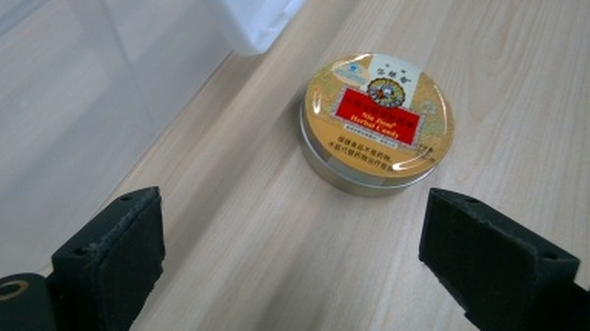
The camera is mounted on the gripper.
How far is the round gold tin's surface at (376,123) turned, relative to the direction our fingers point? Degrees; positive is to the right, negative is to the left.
4
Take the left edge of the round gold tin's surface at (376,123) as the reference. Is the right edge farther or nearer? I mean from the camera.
Farther
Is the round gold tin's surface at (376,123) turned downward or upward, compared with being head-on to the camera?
Up
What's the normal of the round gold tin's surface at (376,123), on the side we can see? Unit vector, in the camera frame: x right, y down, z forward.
(0.14, -0.46, -0.88)
